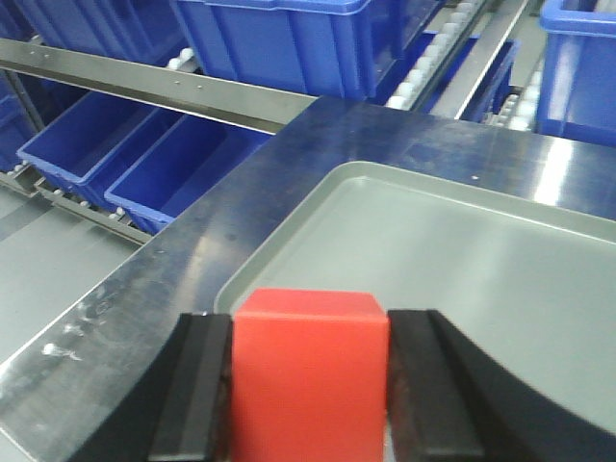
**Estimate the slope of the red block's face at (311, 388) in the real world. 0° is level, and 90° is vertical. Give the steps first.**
Normal (right, down, forward): x=0.09, y=0.20, z=-0.98
Up: x=-0.12, y=-0.74, z=-0.67
Result: 61°

